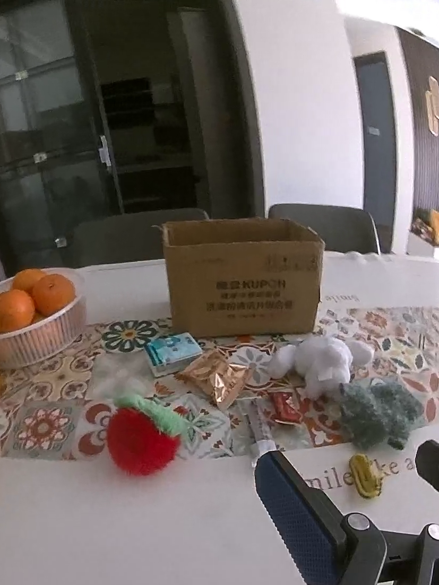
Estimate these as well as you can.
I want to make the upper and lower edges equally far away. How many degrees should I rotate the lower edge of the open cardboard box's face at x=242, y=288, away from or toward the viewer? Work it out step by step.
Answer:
Normal (right, down, forward): (0.12, 0.45, -0.89)
Result: turn it toward the viewer by 26 degrees
